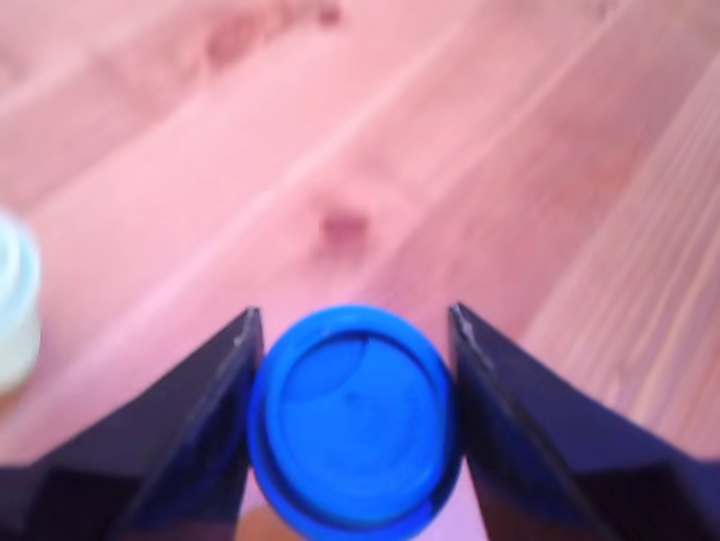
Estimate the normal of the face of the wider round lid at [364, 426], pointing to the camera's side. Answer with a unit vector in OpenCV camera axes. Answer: [0.11, -0.44, -0.89]
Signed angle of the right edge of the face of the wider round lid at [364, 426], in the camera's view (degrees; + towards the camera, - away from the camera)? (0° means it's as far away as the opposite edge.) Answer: -7
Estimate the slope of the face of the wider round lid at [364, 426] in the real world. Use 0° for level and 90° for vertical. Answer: 5°.
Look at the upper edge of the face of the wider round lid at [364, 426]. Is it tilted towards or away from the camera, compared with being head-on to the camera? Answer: Away from the camera.
